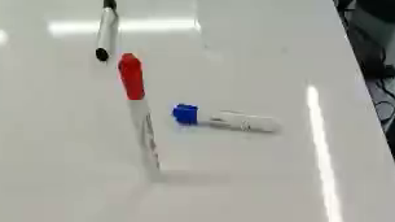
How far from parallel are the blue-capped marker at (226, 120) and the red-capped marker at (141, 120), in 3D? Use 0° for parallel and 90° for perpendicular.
88 degrees
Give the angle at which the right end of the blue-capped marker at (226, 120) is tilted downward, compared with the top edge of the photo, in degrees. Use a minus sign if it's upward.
7
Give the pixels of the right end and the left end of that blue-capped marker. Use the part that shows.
(279, 126) and (172, 113)
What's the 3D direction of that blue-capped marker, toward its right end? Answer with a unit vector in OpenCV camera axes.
x=0.99, y=0.10, z=-0.11
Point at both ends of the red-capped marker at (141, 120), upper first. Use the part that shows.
(126, 53) and (154, 177)
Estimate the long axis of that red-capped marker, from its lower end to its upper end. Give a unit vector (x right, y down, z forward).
x=-0.04, y=-0.79, z=-0.61
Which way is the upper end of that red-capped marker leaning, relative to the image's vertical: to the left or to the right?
left
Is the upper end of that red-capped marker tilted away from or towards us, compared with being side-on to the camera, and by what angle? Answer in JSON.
{"direction": "towards", "degrees": 39}
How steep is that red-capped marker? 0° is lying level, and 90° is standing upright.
89 degrees
